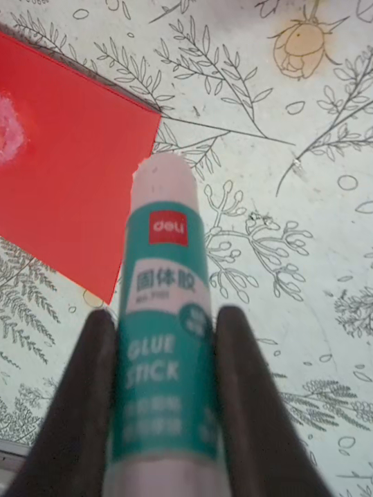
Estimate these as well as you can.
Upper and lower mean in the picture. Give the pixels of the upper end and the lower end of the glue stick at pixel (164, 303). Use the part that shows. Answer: (163, 153) and (167, 496)
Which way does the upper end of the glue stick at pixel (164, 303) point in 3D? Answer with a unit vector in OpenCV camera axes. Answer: (-0.05, -0.75, 0.66)
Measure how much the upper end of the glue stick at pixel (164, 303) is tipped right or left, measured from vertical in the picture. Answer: 1 deg left
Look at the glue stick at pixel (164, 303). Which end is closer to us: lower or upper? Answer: lower
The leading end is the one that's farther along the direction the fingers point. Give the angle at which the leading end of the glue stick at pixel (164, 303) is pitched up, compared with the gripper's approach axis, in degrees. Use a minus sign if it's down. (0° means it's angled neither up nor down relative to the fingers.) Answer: 3
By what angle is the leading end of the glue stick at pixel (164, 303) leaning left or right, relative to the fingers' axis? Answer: 1 deg left
